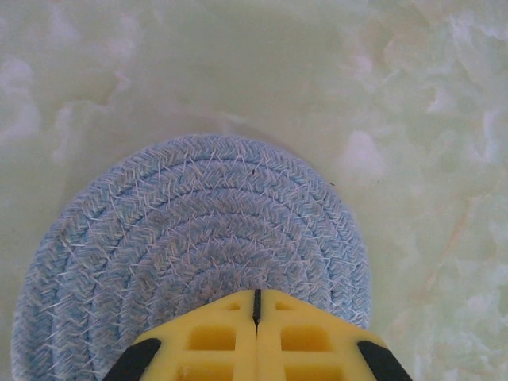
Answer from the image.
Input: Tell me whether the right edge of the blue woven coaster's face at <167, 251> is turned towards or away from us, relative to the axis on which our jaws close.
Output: away
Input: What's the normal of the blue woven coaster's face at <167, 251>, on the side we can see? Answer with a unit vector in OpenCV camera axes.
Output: x=0.31, y=-0.02, z=-0.95
